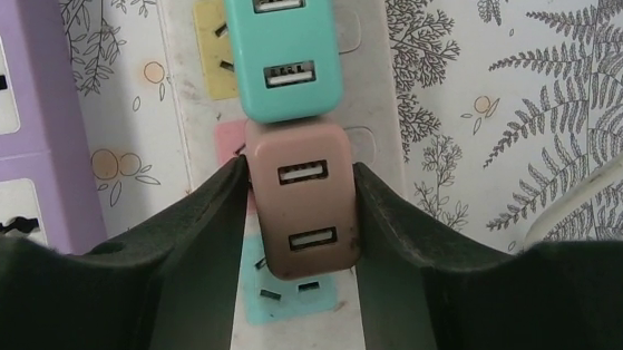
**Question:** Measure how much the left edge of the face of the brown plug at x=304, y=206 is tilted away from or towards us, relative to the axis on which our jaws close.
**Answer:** towards us by 6°

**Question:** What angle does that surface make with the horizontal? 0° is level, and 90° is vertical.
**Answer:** 2°

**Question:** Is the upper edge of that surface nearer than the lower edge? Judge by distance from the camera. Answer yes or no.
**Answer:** yes

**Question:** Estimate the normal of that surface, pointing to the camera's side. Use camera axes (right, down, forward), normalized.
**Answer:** (0.13, 0.29, -0.95)

